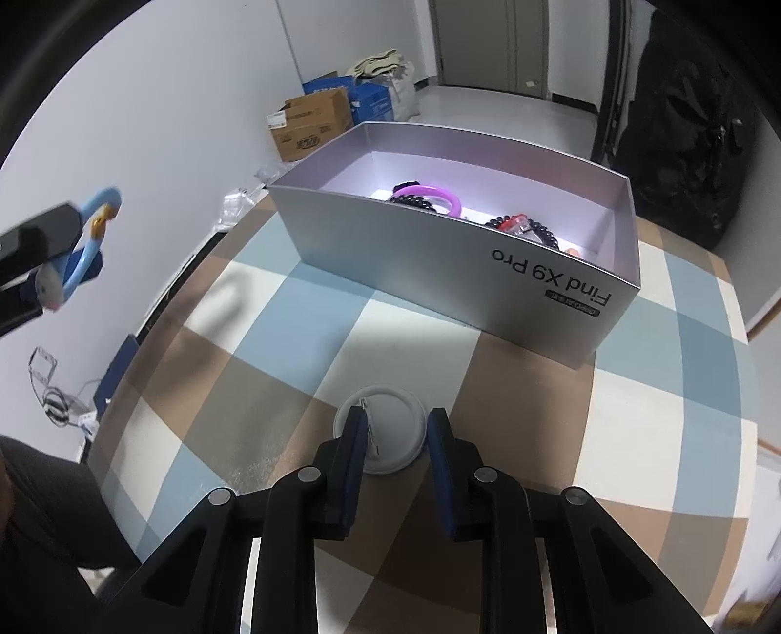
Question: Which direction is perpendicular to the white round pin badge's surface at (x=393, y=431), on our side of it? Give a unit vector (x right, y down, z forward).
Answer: (-0.09, -0.54, -0.84)

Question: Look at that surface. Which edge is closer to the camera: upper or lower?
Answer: the lower edge

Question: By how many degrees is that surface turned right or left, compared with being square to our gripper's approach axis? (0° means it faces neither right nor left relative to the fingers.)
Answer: left by 5 deg

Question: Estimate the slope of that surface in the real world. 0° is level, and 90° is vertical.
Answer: 4 deg

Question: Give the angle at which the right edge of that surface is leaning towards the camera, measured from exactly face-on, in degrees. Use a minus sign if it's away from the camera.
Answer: 5

